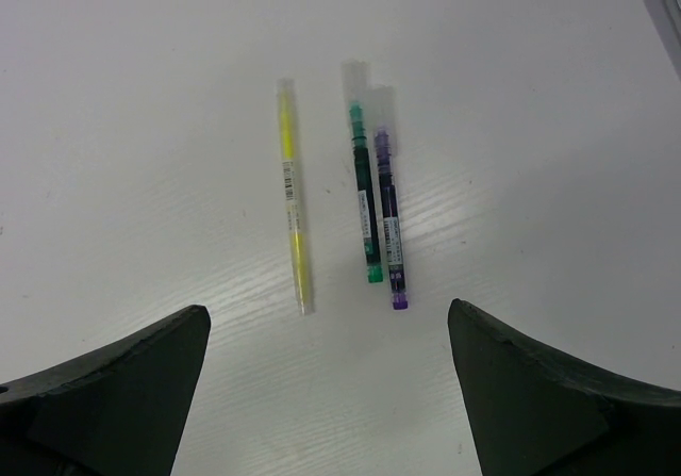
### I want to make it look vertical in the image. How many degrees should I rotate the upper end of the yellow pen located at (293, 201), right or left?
turn it 6 deg right

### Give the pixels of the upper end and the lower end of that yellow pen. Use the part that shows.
(281, 79) and (304, 314)

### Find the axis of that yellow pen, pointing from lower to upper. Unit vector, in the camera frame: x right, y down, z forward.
[-0.10, -0.99, 0.06]

